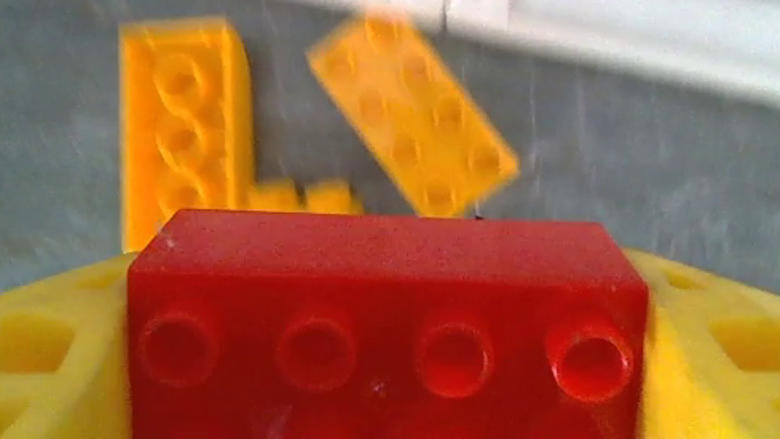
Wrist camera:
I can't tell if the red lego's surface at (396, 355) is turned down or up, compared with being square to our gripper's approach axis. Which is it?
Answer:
up
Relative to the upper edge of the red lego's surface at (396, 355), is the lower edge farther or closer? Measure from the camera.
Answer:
farther
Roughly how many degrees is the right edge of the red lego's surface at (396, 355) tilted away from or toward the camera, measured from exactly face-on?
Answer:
2° away
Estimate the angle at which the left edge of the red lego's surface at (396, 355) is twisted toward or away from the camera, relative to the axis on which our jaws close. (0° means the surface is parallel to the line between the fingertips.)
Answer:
2° toward
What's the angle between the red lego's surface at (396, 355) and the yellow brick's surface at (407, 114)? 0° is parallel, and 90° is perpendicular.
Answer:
9°
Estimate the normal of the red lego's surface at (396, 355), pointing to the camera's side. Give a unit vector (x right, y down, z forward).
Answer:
x=0.02, y=0.26, z=-0.97
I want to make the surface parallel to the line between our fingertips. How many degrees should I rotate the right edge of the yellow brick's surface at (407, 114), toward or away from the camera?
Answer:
turn it 5° away from the camera
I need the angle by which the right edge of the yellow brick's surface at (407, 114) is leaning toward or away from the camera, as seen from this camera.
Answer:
4° toward
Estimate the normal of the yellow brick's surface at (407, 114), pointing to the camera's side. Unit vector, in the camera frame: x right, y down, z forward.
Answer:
x=-0.10, y=0.16, z=-0.98
